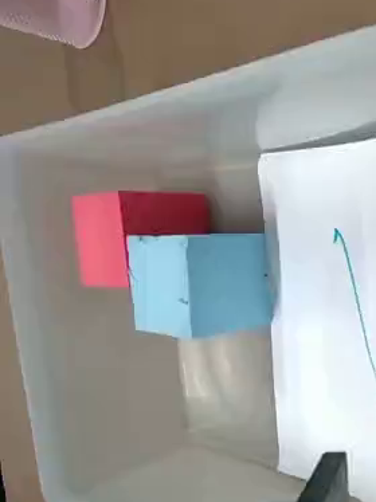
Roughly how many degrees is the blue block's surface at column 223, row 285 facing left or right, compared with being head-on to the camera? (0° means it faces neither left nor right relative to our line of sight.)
Right by 35 deg
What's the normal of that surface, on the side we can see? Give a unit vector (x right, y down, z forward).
[0.52, -0.03, -0.85]
